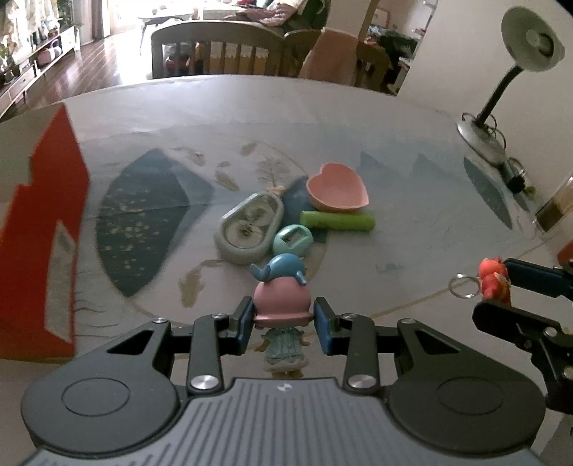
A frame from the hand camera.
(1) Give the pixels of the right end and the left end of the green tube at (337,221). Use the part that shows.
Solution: (375,224) and (299,219)
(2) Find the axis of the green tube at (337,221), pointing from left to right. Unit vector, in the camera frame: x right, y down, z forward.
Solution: x=0.97, y=0.04, z=0.23
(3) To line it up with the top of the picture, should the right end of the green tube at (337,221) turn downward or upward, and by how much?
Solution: Turn it upward by 4 degrees
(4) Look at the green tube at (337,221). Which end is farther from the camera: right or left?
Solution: The right end
